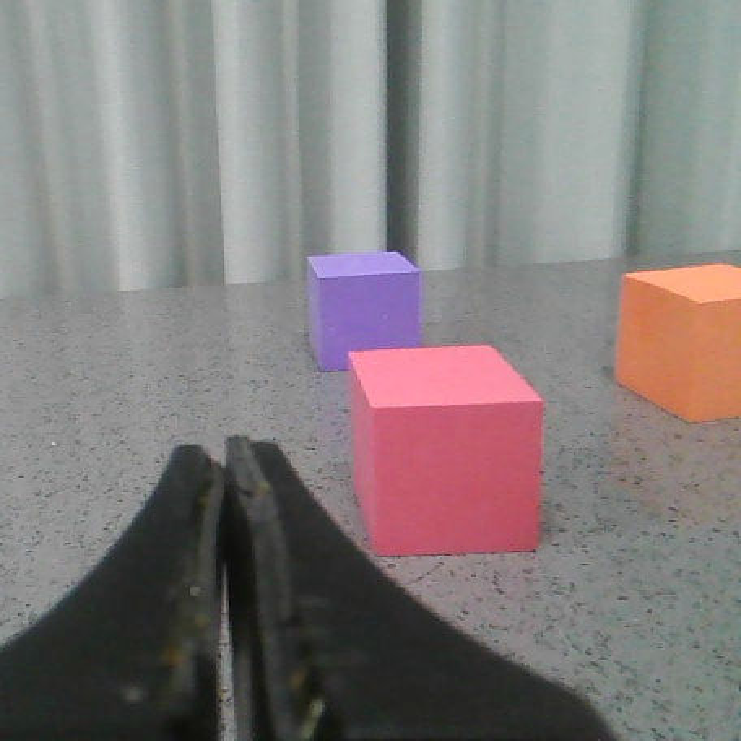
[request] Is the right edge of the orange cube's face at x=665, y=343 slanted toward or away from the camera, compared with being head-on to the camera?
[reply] Toward
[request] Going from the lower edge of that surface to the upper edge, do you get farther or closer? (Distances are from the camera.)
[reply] Closer
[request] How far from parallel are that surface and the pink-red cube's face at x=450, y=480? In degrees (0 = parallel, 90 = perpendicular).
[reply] 79°
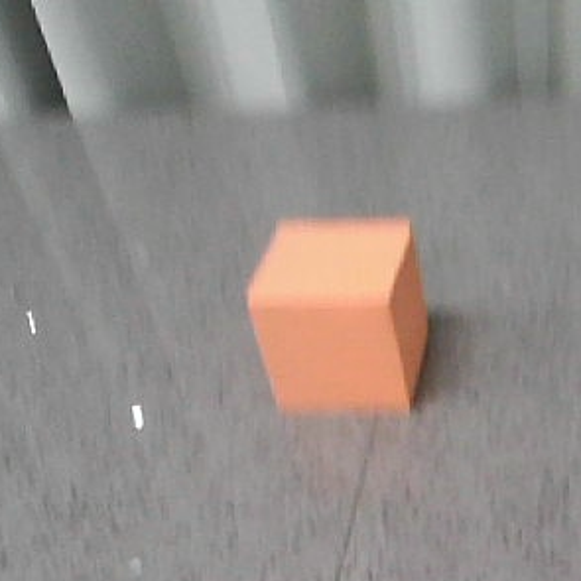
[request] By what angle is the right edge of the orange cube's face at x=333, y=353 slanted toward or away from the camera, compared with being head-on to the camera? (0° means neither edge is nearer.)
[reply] 14° toward
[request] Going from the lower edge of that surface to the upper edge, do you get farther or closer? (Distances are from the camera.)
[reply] Closer
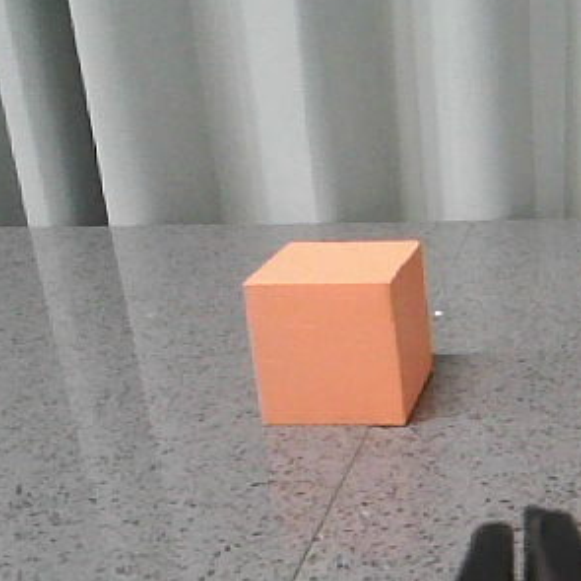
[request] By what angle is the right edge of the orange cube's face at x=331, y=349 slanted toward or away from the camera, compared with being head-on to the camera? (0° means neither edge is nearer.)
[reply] 16° toward
